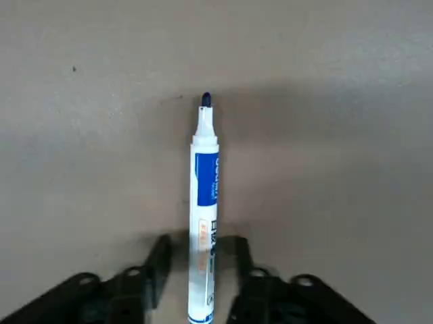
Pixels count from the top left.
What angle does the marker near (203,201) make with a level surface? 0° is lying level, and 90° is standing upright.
4°
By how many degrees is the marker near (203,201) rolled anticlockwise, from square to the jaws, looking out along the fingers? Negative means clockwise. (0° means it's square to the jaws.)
-3
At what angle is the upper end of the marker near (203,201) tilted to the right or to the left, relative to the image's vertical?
2° right
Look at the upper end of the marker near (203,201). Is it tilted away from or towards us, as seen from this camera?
towards
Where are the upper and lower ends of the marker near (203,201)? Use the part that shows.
(207,92) and (198,323)
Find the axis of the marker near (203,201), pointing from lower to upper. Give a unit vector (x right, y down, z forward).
[0.04, -0.99, -0.12]
